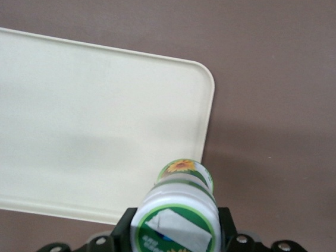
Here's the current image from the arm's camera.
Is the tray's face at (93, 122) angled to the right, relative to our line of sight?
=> no
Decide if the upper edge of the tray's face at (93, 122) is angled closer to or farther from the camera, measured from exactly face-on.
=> closer
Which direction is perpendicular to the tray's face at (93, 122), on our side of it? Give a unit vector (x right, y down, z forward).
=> (-0.10, 0.20, -0.97)
